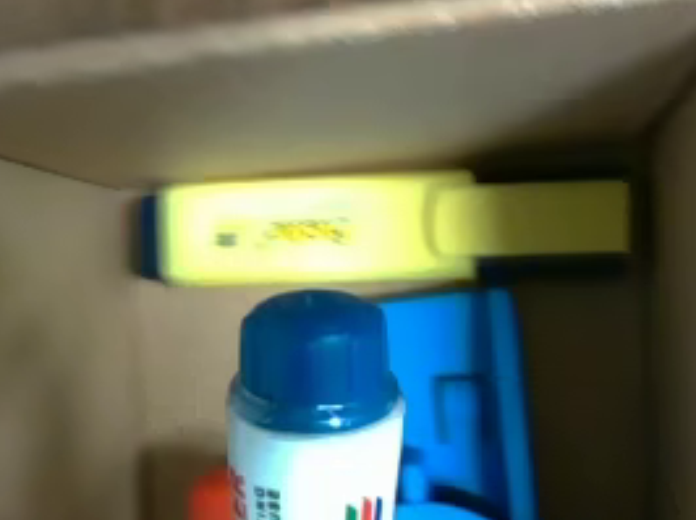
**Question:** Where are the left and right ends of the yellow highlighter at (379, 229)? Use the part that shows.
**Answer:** (142, 242) and (630, 216)

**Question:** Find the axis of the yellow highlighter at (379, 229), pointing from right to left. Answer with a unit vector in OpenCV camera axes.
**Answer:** x=-0.98, y=0.04, z=0.20

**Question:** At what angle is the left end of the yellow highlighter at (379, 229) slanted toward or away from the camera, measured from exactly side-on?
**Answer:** away from the camera by 10 degrees

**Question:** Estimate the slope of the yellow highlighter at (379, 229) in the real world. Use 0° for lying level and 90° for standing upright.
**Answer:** 1 degree

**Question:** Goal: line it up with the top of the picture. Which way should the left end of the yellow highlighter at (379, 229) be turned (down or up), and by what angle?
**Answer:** turn it up by 3 degrees

